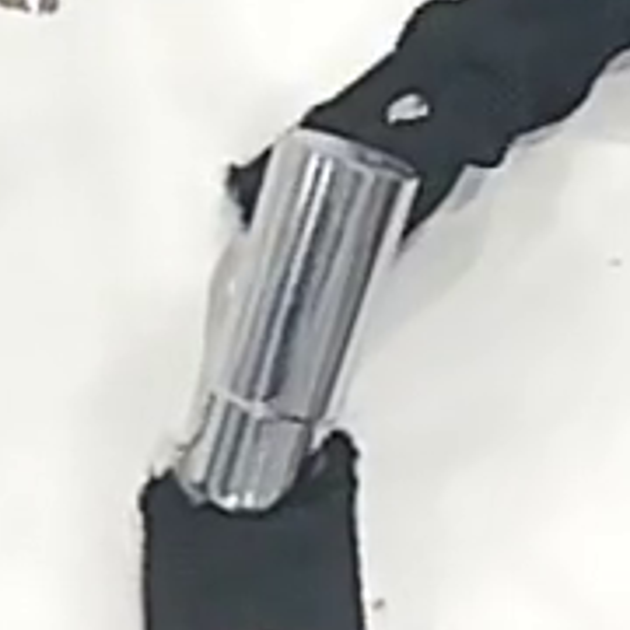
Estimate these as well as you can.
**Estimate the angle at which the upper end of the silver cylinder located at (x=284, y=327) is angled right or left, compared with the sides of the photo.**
18 degrees right

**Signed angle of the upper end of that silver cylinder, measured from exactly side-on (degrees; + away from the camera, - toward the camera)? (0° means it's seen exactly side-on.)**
-5

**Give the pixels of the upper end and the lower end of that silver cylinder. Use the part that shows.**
(x=346, y=139) and (x=223, y=510)

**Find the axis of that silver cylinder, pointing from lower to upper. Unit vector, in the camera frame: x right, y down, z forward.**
(0.32, -0.94, -0.07)

